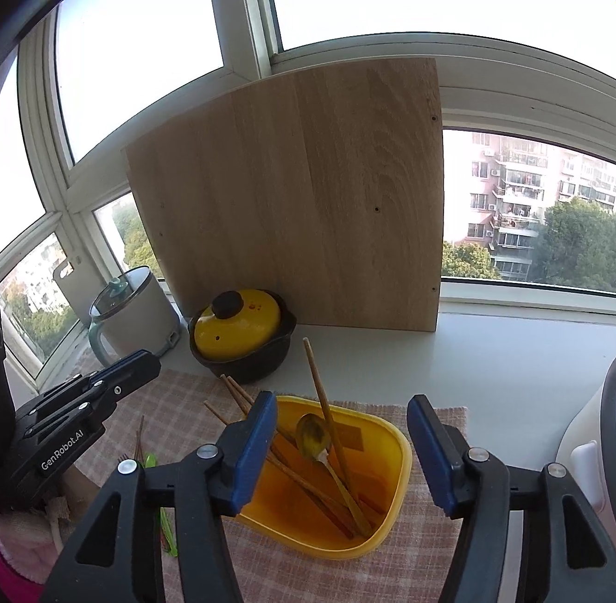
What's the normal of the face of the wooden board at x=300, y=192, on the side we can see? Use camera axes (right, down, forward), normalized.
(-0.32, 0.58, -0.75)
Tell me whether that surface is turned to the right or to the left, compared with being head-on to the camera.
to the left
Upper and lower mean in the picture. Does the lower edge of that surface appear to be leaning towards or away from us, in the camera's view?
away from us
